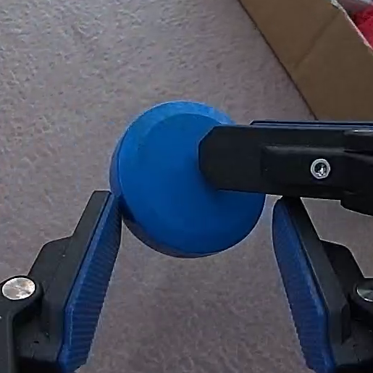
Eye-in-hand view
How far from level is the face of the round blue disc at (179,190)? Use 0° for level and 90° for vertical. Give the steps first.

Normal (right, down, forward): x=0.13, y=-0.23, z=-0.97
Up: x=0.35, y=-0.37, z=-0.86
Result: 16 degrees

